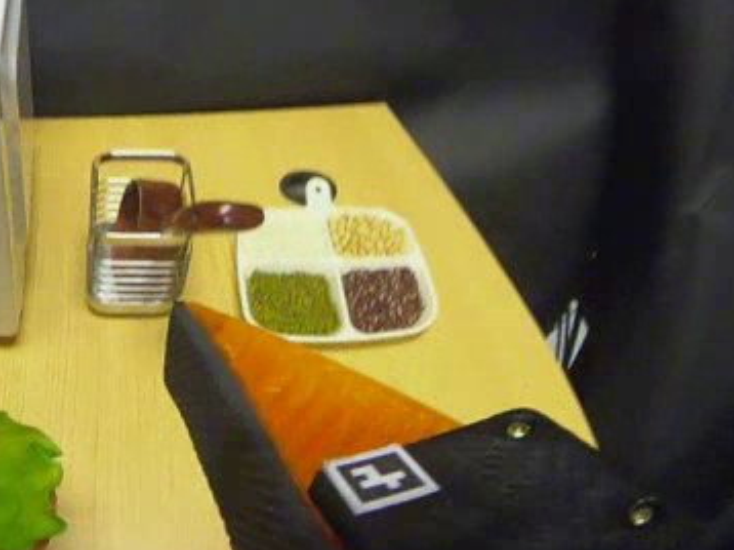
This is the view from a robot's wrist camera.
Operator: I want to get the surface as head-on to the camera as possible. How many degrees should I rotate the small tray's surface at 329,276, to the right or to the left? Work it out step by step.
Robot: Normal (right, down, forward): (0.21, -0.66, -0.72)
Result: turn it left by 14°
